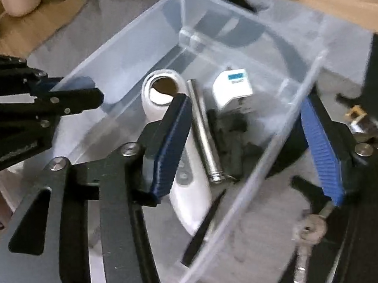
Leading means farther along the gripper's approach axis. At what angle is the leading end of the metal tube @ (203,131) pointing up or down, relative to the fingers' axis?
35 degrees up
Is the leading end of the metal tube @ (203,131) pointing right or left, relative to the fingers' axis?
left
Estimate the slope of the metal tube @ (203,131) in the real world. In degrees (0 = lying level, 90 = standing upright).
3 degrees
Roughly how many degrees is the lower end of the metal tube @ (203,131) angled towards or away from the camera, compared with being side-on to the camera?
21 degrees towards
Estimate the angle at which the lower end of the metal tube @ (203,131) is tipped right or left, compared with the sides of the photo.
13 degrees right
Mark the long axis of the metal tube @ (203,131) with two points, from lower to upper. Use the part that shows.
(216,183) and (191,79)
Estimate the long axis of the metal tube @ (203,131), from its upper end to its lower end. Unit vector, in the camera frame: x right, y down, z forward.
[0.18, 0.93, -0.32]
